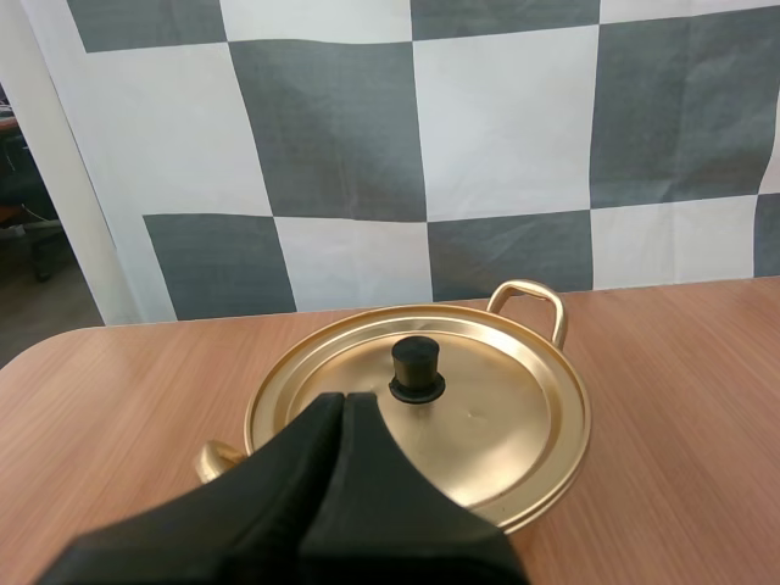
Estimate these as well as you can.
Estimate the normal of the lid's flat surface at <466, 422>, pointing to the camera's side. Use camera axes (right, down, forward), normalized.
[-0.04, -0.89, -0.45]
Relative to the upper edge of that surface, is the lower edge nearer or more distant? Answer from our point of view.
Nearer
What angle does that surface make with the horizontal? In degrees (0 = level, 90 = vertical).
3°
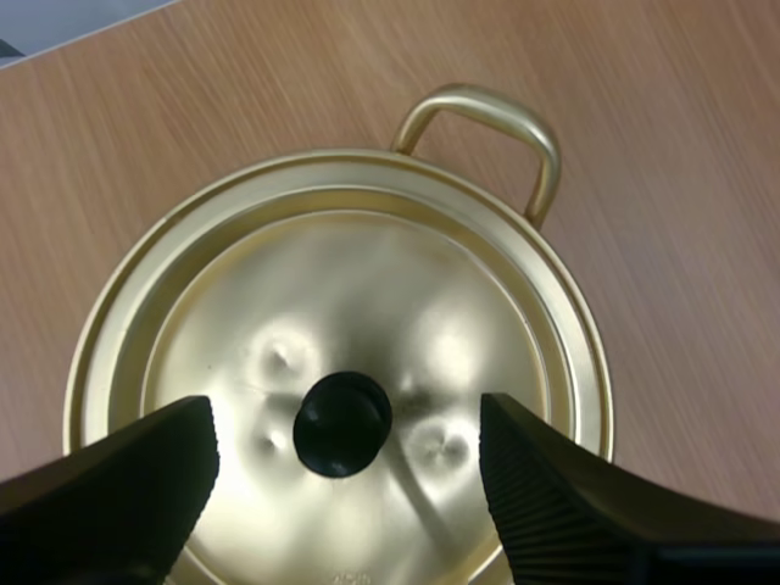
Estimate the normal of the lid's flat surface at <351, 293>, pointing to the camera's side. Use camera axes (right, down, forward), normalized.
[-0.03, -0.11, -0.99]
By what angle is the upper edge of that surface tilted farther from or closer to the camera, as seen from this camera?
6° farther
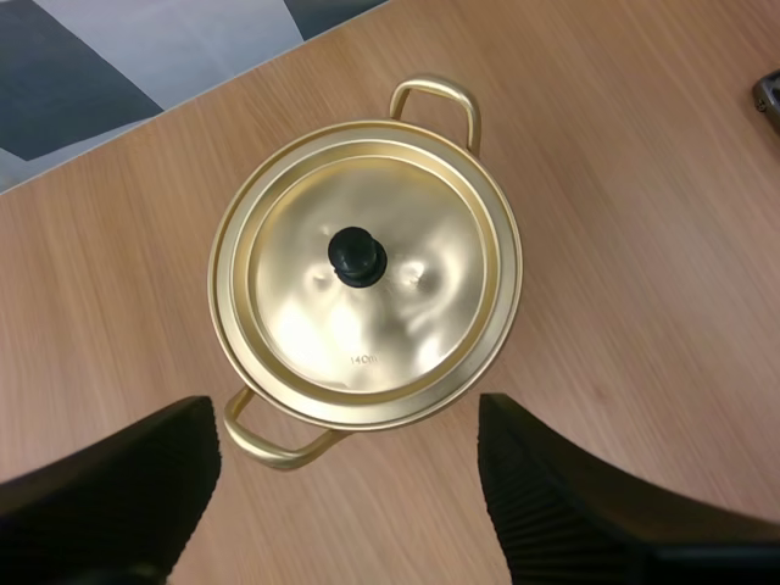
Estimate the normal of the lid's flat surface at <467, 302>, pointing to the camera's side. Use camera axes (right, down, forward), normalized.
[-0.18, -0.23, -0.96]
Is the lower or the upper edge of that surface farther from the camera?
Upper
